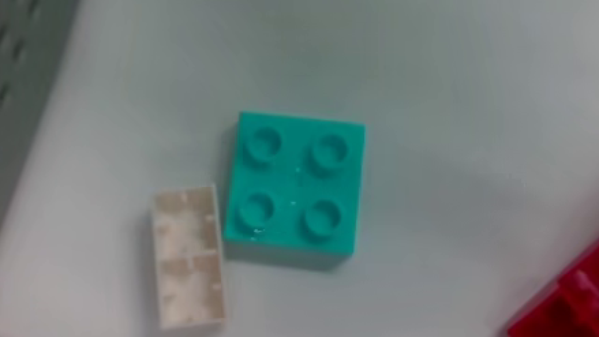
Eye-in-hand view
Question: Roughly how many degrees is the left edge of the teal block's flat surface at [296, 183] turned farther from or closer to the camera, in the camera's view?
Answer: 1 degree farther from the camera.

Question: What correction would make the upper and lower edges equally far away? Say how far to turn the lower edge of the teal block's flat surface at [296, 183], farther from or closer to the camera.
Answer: Turn it 6 degrees farther from the camera.

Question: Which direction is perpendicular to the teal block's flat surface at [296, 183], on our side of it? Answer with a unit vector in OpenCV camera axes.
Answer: x=-0.01, y=-0.13, z=-0.99

